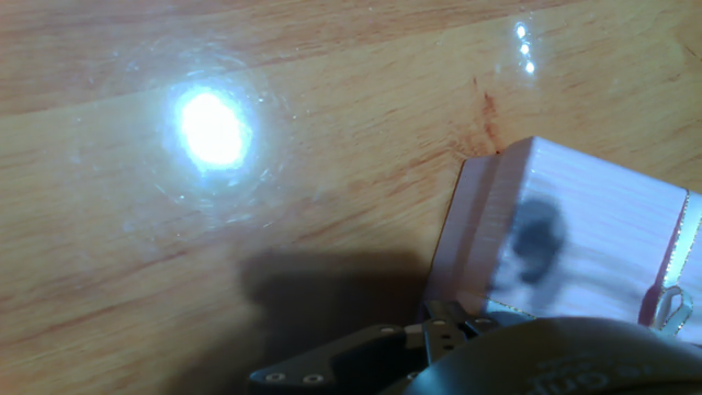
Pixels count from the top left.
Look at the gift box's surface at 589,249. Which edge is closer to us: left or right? left
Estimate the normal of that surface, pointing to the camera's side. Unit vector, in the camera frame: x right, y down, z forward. (0.19, 0.01, -0.98)
